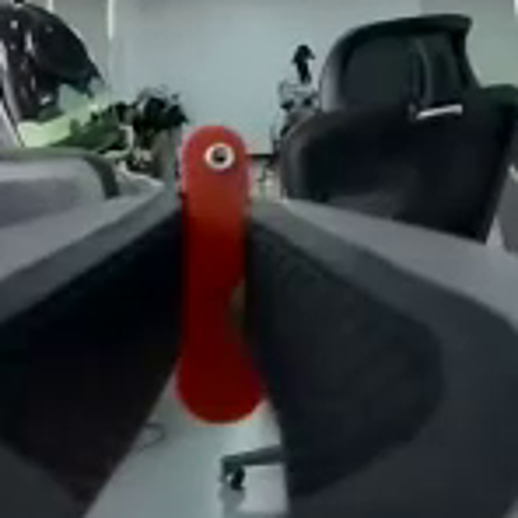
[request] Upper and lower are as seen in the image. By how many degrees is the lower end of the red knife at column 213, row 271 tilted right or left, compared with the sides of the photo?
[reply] 0 degrees
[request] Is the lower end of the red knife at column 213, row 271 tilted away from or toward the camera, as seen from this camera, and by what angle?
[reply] 24 degrees away from the camera
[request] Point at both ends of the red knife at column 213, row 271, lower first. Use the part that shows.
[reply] column 215, row 425 and column 213, row 127
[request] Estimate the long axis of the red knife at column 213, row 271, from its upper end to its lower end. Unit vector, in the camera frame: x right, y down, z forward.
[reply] (0.00, 0.93, 0.36)
